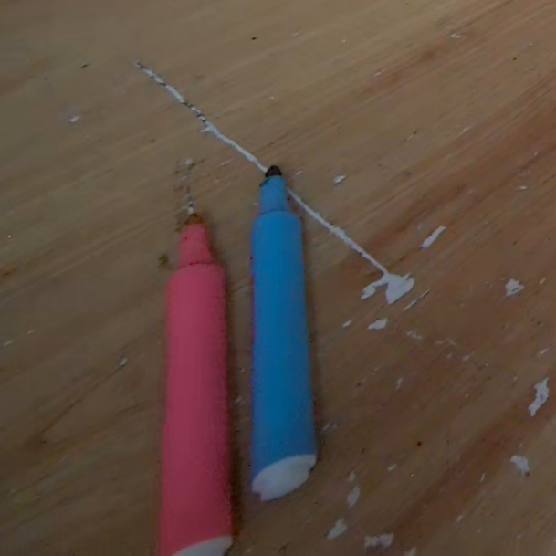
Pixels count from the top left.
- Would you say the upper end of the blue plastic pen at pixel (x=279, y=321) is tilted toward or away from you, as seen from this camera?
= Away from me
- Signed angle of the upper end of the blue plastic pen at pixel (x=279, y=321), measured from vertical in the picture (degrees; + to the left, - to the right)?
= 2
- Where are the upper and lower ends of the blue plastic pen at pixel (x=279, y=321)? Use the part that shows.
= (x=273, y=166) and (x=285, y=494)
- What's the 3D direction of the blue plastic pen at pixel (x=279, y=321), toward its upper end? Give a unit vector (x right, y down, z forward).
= x=-0.13, y=-0.84, z=0.53
